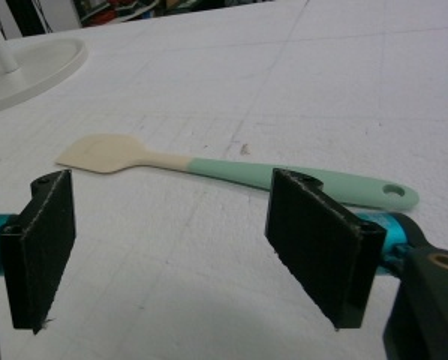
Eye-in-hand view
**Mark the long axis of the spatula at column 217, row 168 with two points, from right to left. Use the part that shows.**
column 419, row 195 and column 57, row 146

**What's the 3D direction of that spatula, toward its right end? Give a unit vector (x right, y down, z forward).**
x=0.92, y=0.15, z=-0.36

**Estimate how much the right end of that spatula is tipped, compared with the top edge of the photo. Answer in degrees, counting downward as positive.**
8

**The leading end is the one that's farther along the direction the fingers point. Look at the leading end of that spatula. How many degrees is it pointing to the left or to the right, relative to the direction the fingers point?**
to the left by 53 deg

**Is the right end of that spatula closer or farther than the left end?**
closer

